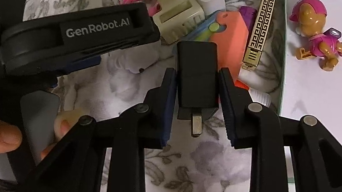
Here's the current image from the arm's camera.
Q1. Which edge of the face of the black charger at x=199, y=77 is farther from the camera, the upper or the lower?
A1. the upper edge

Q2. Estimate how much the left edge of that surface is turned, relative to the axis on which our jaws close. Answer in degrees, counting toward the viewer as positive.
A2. 9

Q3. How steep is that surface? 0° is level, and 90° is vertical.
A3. 20°

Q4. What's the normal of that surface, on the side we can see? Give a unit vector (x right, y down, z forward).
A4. x=0.04, y=-0.12, z=-0.99

